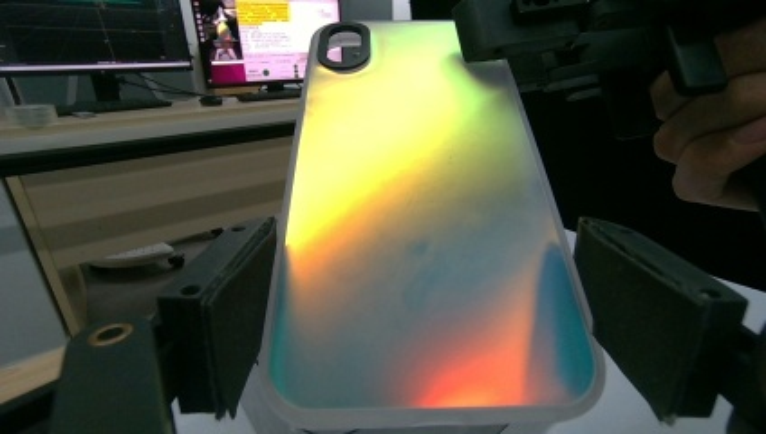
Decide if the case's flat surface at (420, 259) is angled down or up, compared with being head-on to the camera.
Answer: Up.
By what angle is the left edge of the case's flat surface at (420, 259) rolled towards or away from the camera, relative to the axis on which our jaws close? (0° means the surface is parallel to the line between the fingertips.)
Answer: 0 deg.
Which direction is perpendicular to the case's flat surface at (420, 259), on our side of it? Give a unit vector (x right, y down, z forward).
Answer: [0.00, -0.50, -0.87]
